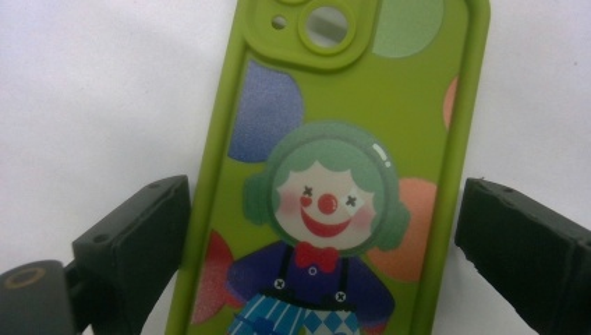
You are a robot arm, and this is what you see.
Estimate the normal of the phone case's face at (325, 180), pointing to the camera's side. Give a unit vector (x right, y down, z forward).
(0.02, -0.03, -1.00)
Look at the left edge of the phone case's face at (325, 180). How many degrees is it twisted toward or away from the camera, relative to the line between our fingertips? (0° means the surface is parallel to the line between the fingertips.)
Toward the camera by 1 degree.
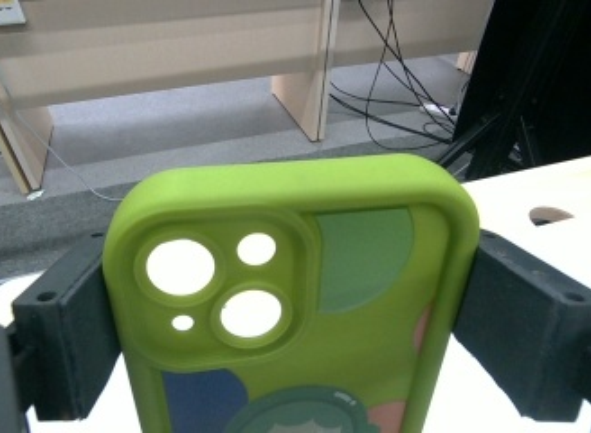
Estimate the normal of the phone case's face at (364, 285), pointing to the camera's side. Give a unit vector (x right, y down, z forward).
(0.22, 0.45, -0.87)
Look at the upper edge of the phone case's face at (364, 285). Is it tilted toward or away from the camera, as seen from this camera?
Toward the camera.
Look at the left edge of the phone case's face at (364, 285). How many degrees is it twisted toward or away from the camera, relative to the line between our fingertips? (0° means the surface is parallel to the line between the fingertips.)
Toward the camera by 8 degrees.
